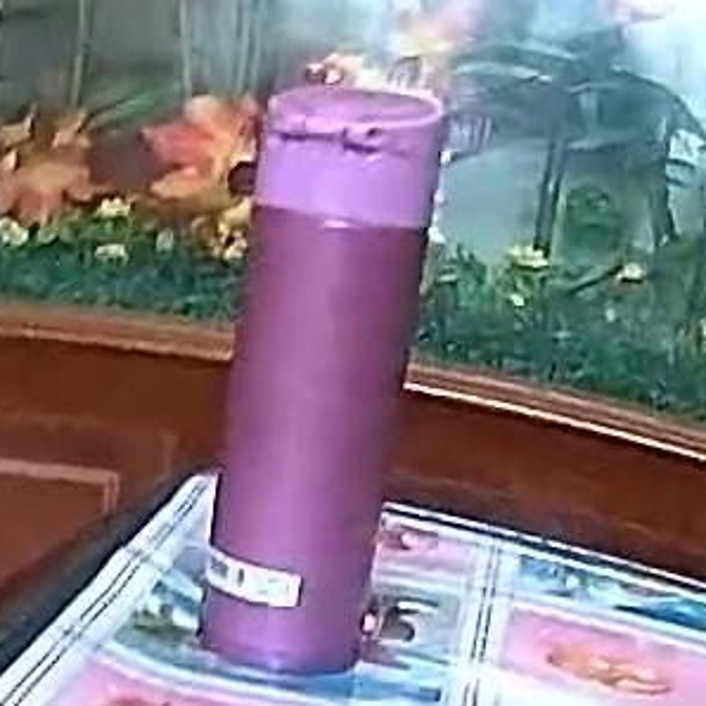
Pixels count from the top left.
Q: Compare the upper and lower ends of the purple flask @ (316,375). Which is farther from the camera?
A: lower
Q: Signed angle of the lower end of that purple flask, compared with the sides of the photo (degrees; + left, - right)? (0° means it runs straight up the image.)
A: 9
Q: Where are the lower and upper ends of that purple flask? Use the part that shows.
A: (270,671) and (360,83)
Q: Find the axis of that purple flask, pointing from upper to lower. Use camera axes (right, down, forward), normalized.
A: x=-0.16, y=0.98, z=0.15
